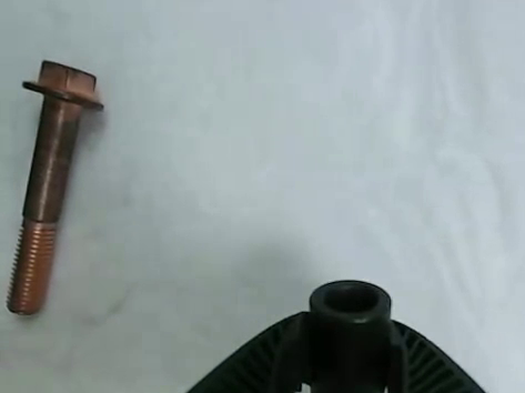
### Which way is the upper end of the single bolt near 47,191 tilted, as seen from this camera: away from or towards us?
Towards.

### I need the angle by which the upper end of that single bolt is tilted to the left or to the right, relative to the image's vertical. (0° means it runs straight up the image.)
Right by 11 degrees.

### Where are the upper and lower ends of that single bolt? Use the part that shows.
71,67 and 24,315

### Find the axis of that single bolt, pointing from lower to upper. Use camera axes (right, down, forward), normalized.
x=0.26, y=-0.96, z=-0.09

